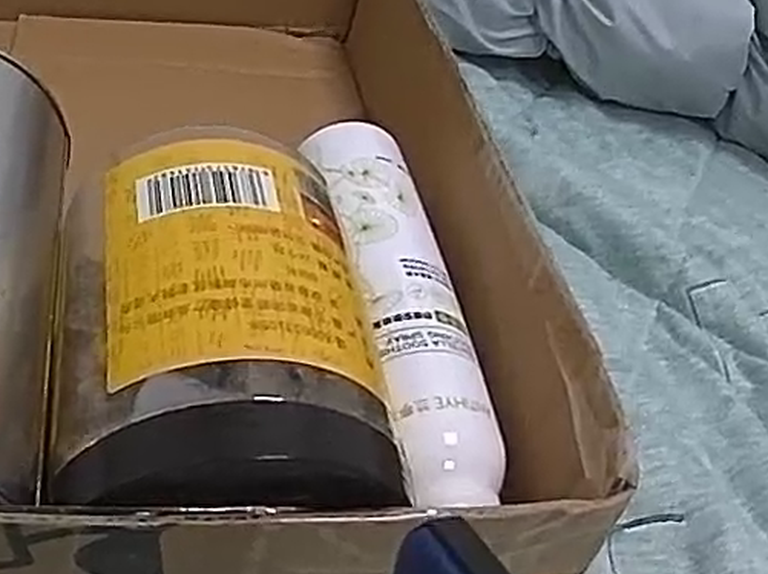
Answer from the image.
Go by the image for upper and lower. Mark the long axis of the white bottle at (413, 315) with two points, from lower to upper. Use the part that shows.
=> (464, 515) and (349, 118)
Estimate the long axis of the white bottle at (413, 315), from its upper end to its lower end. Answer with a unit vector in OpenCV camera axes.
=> [0.20, 0.69, -0.70]
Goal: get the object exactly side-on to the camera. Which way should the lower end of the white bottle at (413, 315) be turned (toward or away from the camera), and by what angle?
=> Turn it away from the camera by 44 deg.
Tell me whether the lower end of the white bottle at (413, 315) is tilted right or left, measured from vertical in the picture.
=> Right.
